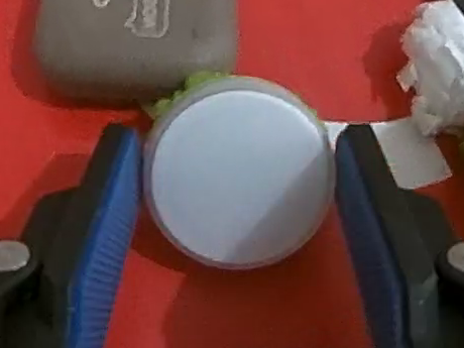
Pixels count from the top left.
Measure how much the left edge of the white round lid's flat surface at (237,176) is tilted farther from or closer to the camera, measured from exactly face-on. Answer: closer to the camera by 2°
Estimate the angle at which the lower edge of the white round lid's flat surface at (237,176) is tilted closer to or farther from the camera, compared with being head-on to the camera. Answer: farther from the camera by 11°
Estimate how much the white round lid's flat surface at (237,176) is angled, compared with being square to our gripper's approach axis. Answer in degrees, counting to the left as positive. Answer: -1
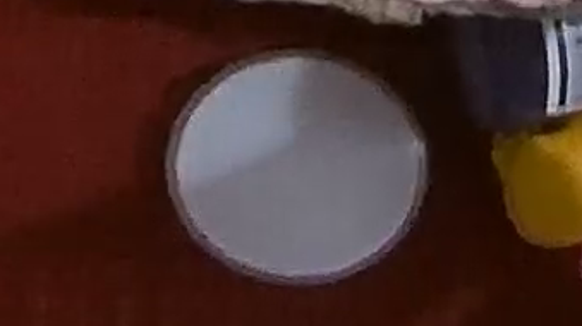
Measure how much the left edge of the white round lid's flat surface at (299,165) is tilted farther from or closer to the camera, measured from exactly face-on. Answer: closer to the camera by 1°
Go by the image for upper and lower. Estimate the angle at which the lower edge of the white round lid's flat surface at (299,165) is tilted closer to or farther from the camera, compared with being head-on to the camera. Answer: farther from the camera by 1°
